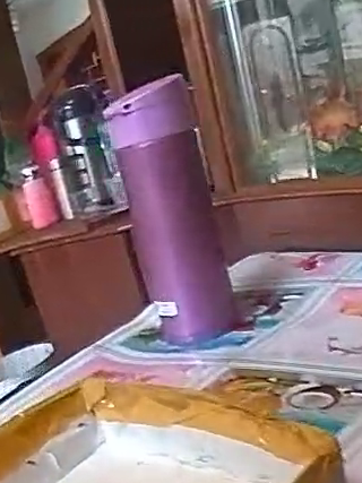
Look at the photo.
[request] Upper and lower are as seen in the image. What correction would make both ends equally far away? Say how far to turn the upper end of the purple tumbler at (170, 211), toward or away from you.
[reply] turn it away from me by 7 degrees
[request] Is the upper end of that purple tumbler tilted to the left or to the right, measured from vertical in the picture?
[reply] left
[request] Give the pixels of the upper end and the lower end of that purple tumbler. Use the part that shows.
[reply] (142, 81) and (199, 342)
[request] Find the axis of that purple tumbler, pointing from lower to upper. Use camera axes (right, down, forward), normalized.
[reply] [-0.22, -0.96, -0.16]
